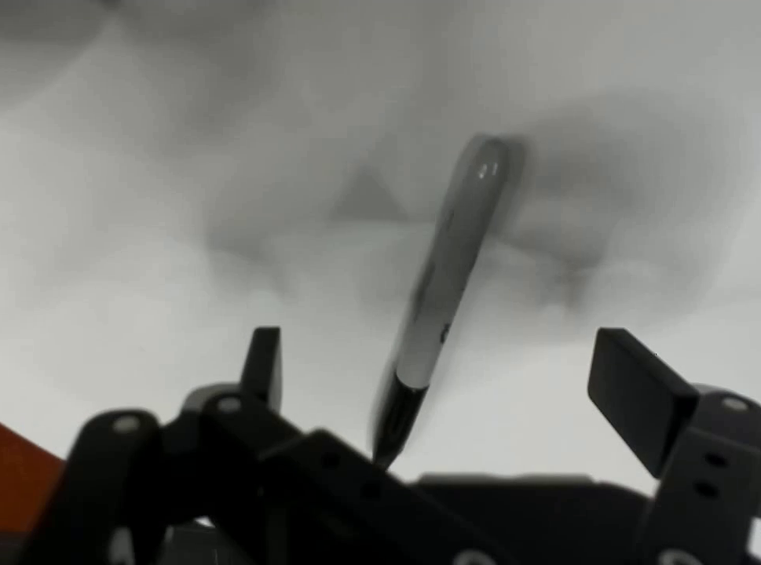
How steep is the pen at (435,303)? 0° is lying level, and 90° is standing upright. 2°
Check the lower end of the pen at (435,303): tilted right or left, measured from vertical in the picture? left
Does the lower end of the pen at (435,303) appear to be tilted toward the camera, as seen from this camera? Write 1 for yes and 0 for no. 0
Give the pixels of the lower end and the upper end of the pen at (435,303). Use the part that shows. (380,465) and (492,137)
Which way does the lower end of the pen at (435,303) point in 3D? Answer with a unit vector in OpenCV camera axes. [-0.22, 0.82, 0.54]
